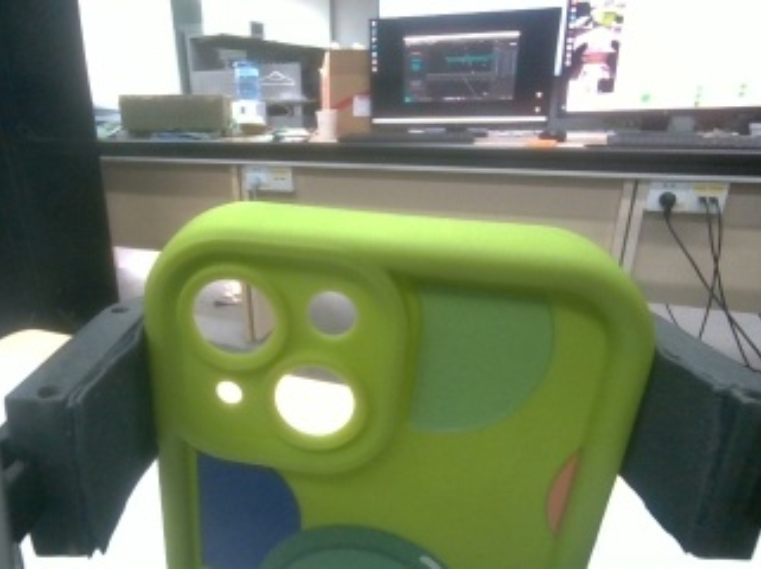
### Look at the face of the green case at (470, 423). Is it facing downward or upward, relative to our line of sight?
Down.

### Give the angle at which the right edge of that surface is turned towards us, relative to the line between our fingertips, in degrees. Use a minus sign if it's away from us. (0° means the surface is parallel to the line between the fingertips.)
6

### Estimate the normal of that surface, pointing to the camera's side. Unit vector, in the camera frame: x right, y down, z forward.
[0.01, 0.29, -0.96]

